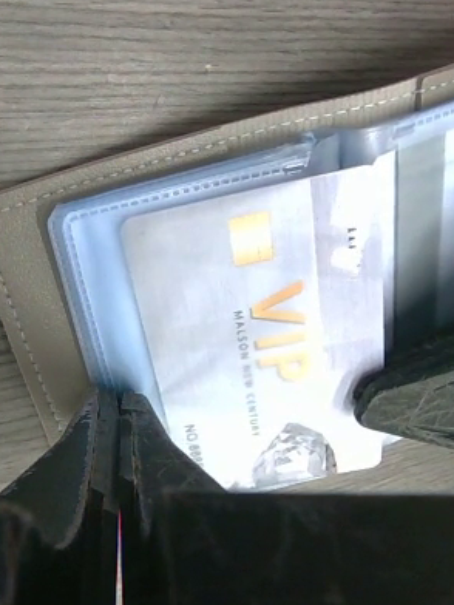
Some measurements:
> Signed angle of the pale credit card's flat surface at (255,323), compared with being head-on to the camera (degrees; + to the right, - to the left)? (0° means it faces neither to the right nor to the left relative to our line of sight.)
17
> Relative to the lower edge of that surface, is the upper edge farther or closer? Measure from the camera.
Closer
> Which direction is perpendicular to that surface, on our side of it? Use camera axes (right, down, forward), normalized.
[0.23, 0.38, -0.90]
